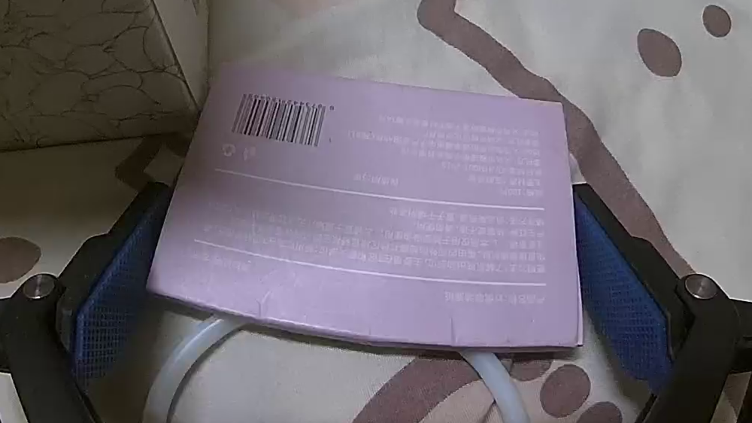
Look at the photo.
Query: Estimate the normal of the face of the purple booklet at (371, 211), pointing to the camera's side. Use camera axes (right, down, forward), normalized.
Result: x=0.02, y=-0.35, z=-0.94
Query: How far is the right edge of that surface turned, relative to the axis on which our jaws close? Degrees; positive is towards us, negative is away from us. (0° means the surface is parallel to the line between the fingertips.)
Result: 0
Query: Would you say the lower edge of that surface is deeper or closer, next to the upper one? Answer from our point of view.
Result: Closer.
